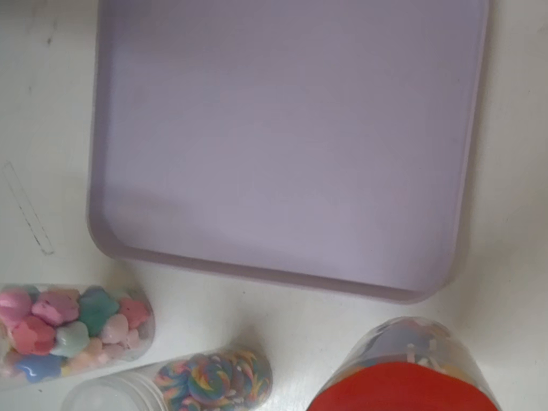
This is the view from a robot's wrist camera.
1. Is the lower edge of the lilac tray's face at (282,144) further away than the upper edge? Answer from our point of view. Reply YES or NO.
NO
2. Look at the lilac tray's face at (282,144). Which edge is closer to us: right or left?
right
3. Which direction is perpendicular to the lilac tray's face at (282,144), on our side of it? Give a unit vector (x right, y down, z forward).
(-0.45, -0.19, -0.87)
